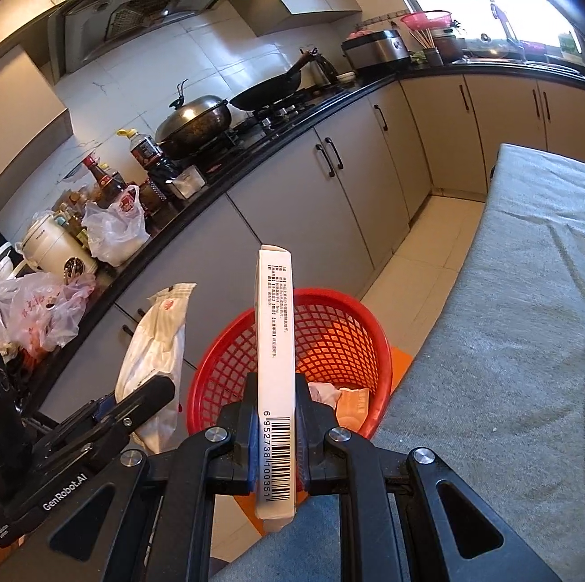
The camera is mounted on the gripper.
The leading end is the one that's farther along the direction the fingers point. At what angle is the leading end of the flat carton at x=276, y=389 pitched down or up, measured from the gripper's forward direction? 54 degrees up
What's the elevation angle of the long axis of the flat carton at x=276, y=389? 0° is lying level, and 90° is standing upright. 19 degrees
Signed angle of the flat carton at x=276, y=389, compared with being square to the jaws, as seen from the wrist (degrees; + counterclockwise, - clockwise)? 0
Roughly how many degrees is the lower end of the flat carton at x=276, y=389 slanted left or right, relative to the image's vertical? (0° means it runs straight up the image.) 0 degrees
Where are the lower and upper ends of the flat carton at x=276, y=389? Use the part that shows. x=275, y=530 and x=276, y=245
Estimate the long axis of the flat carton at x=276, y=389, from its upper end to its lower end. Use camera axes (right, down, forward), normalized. (0.03, 0.91, -0.42)
